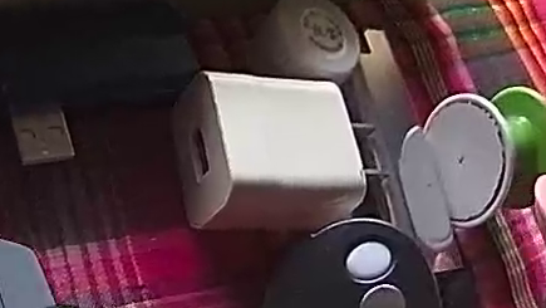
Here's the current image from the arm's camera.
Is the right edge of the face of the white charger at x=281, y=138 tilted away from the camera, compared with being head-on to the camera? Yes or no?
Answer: yes
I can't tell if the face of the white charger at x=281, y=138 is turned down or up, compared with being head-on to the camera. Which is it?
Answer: up
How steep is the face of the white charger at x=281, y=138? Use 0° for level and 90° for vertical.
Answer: 3°
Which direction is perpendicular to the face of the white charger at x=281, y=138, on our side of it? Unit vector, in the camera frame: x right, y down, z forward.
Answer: x=0.54, y=-0.48, z=-0.70
